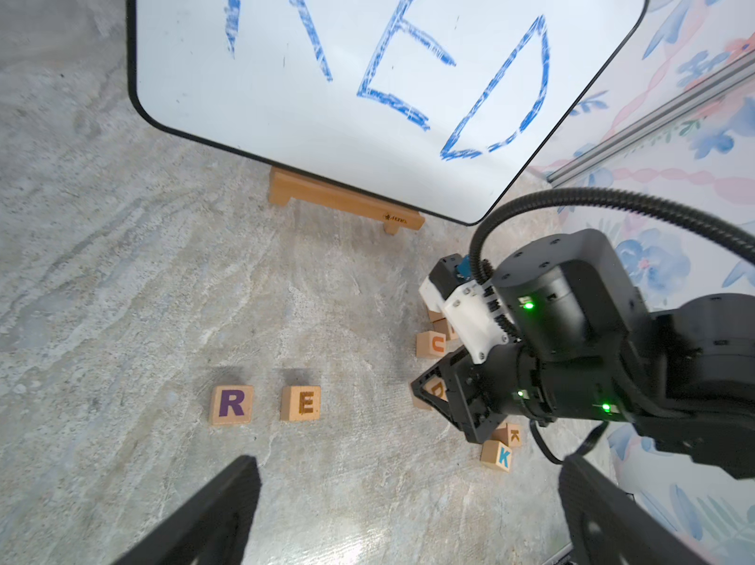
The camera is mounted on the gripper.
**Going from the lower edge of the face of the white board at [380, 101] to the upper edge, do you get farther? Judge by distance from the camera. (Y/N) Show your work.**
Normal (right, down, forward): [0.25, 0.77, -0.58]
Result: N

